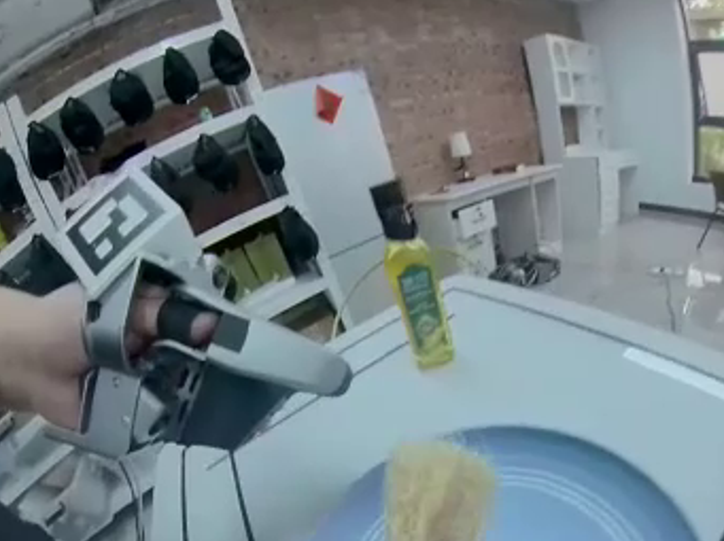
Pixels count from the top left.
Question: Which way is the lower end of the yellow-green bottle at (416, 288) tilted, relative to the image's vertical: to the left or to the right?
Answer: right

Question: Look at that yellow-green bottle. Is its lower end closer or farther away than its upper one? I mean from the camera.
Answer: farther away

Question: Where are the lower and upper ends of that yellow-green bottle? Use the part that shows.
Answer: (440, 365) and (391, 207)

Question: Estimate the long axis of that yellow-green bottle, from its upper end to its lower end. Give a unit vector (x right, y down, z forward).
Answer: (0.34, 0.92, 0.20)

